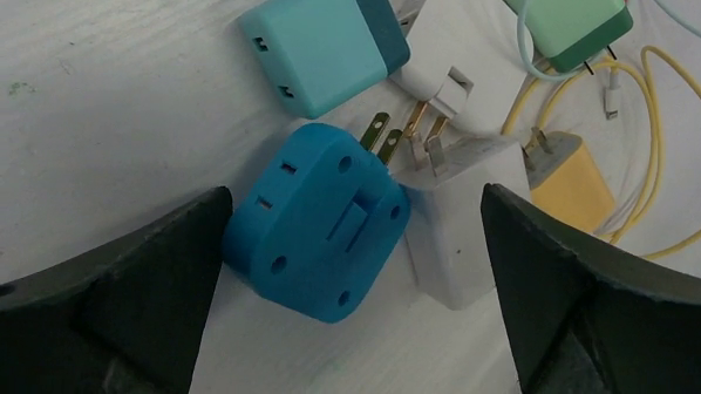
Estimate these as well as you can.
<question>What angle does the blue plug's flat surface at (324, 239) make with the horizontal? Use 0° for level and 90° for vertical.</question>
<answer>15°</answer>
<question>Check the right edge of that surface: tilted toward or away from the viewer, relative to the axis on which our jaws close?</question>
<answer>away</answer>
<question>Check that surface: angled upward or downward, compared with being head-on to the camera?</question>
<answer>down</answer>
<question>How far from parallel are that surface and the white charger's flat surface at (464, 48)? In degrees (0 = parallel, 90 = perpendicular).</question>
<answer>16°</answer>
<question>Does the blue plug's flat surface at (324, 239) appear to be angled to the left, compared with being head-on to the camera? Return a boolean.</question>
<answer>false</answer>
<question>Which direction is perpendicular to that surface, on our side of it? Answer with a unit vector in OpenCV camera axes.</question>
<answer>x=0.64, y=0.34, z=-0.69</answer>
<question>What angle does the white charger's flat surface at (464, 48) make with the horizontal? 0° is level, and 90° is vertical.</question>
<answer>2°</answer>
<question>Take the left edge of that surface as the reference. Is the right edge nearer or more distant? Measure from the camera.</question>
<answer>more distant</answer>
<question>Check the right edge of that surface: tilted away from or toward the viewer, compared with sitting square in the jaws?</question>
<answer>away</answer>
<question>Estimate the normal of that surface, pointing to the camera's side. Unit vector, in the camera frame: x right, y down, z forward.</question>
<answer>x=0.45, y=0.23, z=-0.86</answer>
